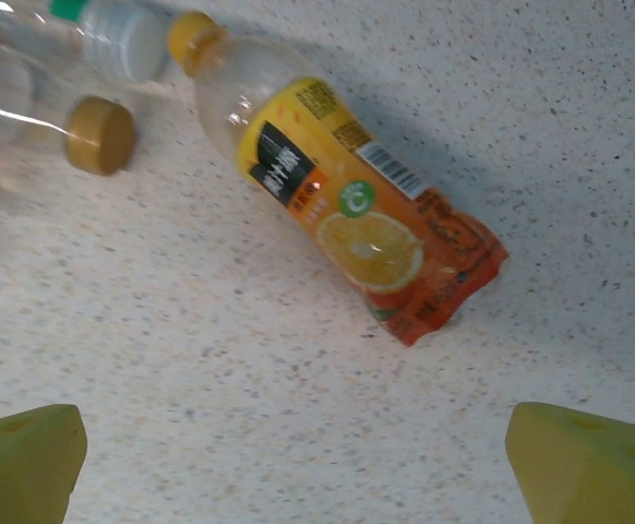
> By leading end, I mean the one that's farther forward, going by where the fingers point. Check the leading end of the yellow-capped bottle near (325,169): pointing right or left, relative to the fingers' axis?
Left
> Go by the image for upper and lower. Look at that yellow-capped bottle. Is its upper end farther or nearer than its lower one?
Farther
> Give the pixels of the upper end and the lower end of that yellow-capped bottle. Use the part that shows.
(176,19) and (461,309)
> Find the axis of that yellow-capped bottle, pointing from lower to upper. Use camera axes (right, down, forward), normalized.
(-0.66, -0.73, 0.19)
